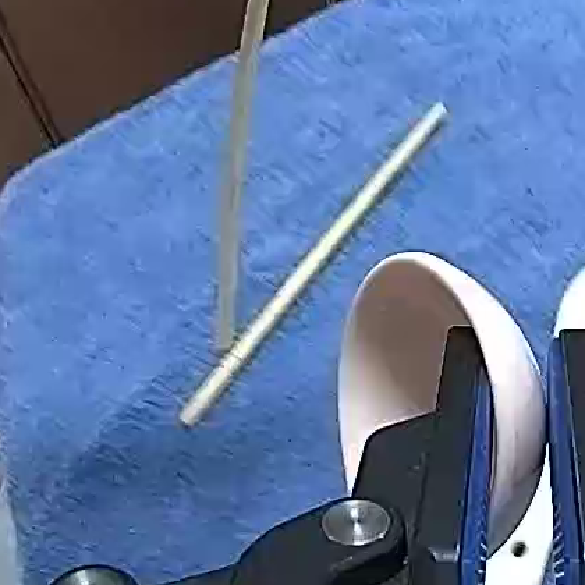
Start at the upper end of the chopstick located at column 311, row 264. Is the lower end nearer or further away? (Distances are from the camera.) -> Nearer.
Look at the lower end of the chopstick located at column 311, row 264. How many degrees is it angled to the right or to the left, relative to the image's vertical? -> Left by 39 degrees.
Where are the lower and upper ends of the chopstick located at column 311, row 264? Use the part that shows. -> column 182, row 425 and column 444, row 104
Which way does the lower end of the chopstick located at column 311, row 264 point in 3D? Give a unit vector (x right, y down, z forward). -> x=-0.58, y=0.72, z=-0.38
